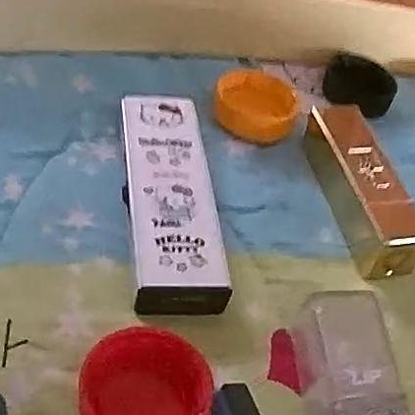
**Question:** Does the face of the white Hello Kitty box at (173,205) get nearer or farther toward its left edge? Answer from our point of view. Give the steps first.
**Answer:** Normal (right, down, forward): x=0.19, y=-0.66, z=-0.73
Result: Nearer

